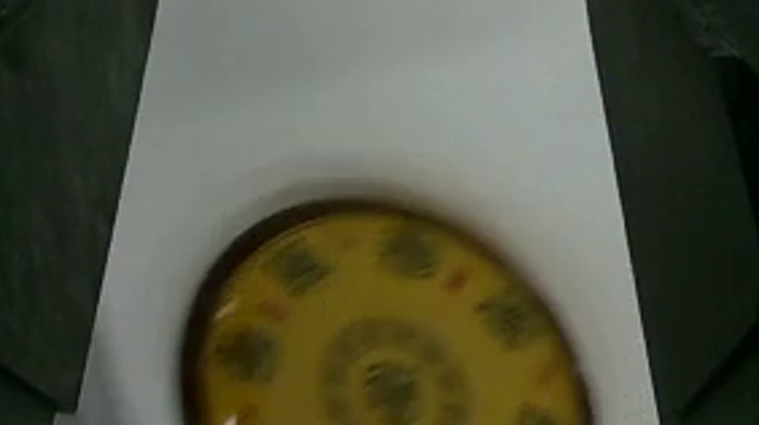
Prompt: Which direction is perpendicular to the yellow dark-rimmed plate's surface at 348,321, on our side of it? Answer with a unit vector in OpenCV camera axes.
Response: [-0.28, 0.43, -0.86]

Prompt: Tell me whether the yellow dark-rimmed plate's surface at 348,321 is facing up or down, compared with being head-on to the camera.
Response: down

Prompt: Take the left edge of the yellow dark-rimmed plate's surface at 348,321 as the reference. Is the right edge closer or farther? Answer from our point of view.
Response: closer

